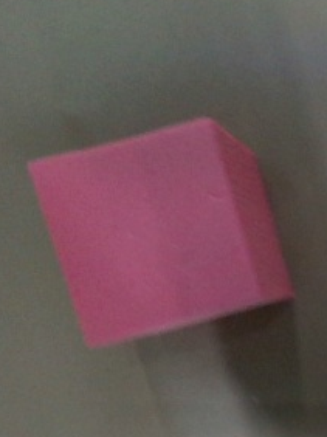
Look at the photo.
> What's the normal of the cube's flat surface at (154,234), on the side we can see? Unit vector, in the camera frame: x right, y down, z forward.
[-0.40, -0.07, -0.91]
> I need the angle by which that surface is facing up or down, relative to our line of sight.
3 degrees up
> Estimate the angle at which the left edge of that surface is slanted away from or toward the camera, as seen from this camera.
24 degrees away from the camera
